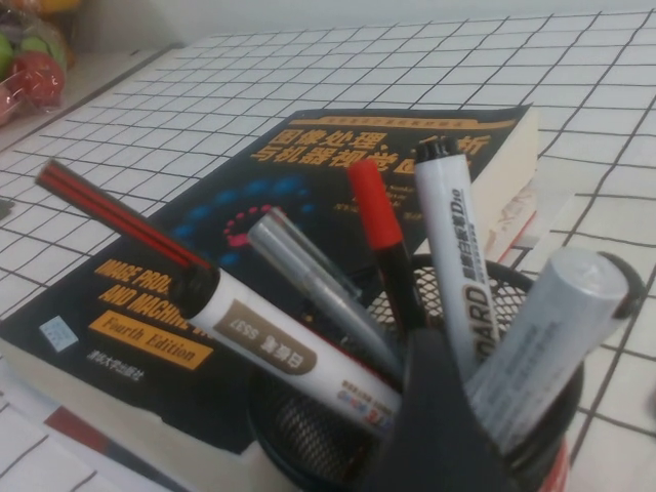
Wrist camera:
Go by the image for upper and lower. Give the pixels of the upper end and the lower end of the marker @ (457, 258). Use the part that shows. (435, 139) and (480, 379)
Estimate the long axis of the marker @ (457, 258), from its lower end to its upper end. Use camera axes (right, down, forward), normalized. (-0.21, -0.97, -0.13)
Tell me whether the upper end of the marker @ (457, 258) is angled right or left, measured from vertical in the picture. left
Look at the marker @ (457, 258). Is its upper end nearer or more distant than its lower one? nearer
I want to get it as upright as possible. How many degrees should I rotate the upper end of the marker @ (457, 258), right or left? turn it right by 1 deg
